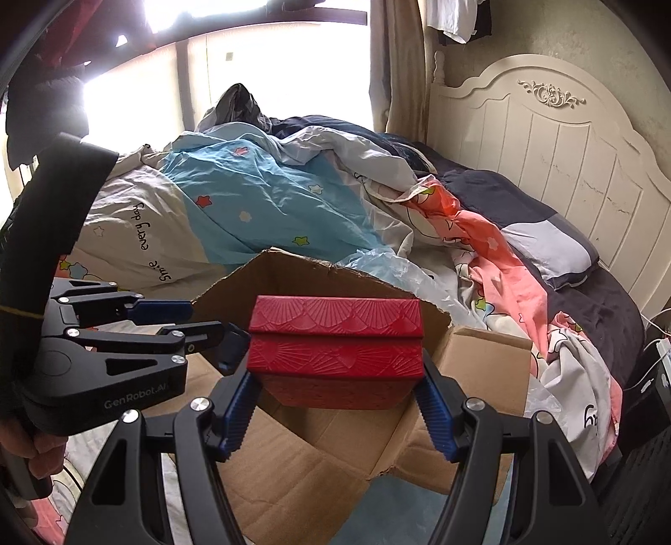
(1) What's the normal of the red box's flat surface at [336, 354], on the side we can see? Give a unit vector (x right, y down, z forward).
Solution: [-0.04, -0.51, -0.86]
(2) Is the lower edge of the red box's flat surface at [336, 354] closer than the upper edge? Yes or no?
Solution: yes
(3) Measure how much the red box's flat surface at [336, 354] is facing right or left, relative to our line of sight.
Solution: 2° left
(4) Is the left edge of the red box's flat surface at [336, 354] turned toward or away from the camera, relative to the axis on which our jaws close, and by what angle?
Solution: 2° away
